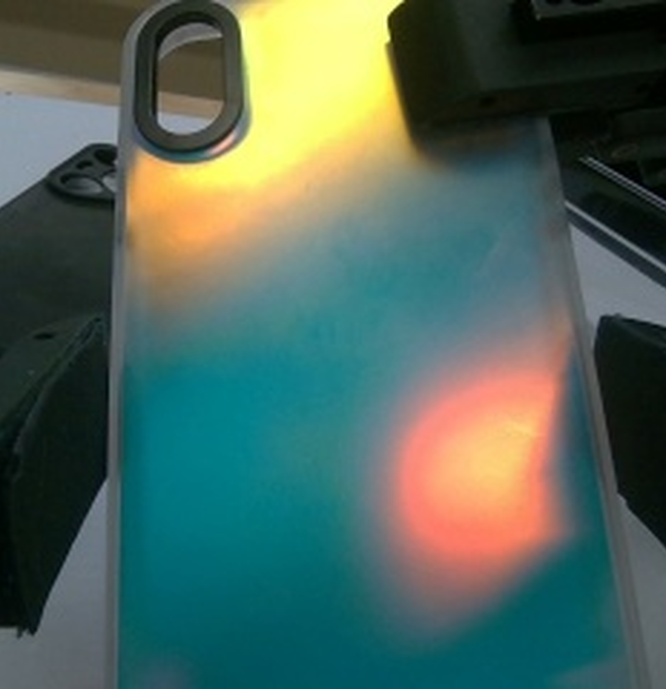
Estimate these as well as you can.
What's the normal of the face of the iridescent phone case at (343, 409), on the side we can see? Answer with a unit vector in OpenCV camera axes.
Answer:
(0.04, -0.25, -0.97)
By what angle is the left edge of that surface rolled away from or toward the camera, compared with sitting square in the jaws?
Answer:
2 deg away
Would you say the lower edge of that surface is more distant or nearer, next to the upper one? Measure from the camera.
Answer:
nearer
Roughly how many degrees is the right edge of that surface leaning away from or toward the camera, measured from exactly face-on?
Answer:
3 deg away
